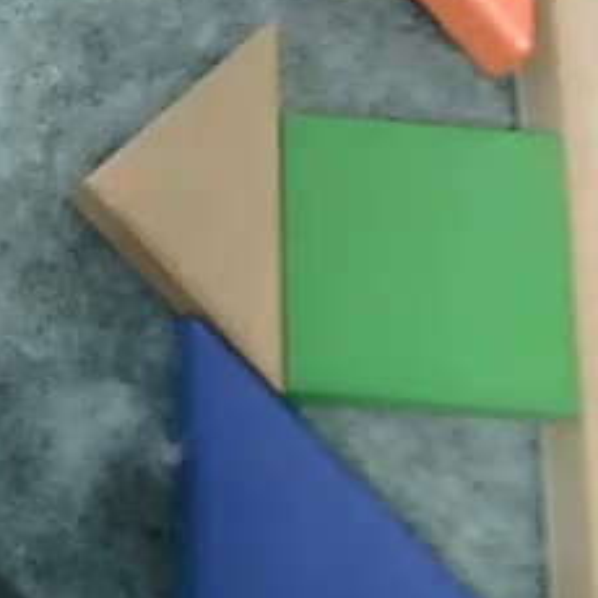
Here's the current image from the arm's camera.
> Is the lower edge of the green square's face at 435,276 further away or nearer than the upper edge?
Nearer
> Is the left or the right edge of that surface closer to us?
Left
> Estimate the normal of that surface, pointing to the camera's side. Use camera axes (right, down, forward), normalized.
[0.39, -0.19, -0.90]
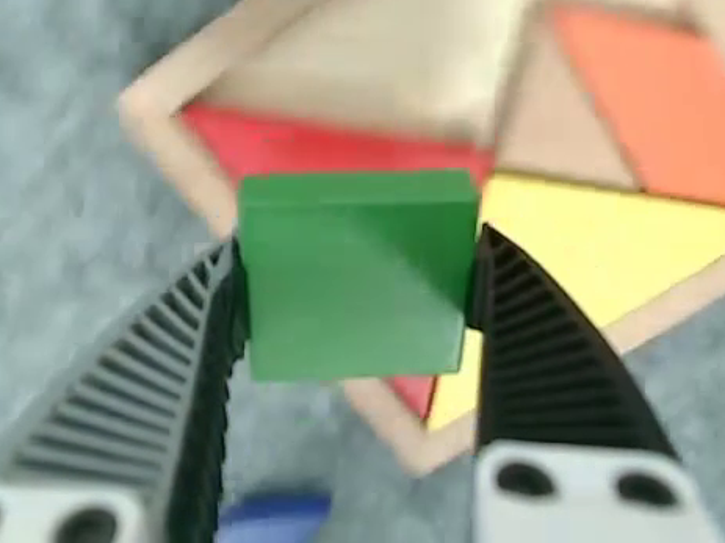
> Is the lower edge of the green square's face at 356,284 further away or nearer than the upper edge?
Further away
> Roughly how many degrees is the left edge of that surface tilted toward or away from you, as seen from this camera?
4 degrees toward
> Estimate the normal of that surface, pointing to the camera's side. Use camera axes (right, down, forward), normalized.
[0.07, 0.55, -0.83]
